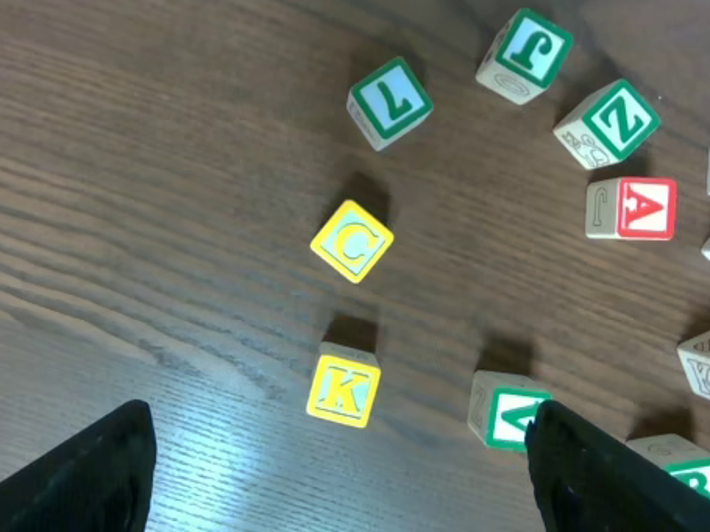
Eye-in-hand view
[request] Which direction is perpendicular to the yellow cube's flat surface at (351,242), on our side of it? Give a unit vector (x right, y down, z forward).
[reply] x=0.05, y=0.10, z=-0.99
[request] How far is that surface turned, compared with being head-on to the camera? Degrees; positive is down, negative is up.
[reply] 3
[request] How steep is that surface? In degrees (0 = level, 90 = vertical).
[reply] 3°
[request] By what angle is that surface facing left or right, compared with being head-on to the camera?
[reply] 3° right
